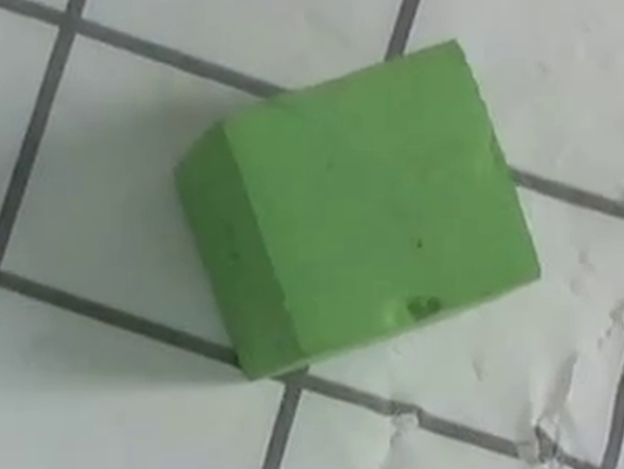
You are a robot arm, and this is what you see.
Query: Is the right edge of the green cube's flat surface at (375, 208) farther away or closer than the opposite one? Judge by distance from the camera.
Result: farther away
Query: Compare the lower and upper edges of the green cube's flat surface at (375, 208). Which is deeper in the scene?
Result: the upper edge
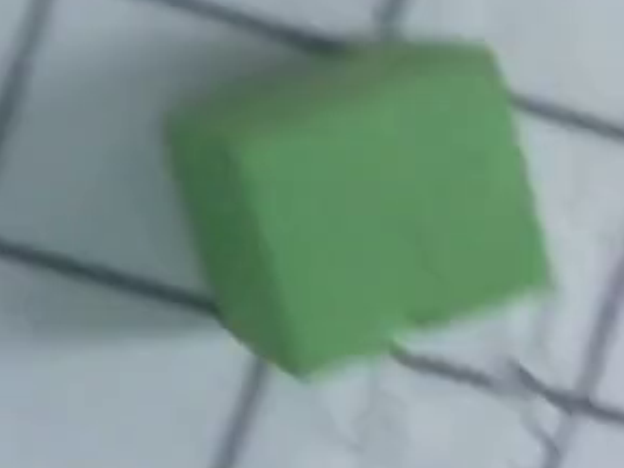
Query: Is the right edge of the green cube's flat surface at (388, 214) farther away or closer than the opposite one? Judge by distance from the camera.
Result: farther away
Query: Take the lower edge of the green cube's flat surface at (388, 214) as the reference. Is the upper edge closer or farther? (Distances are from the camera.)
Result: closer
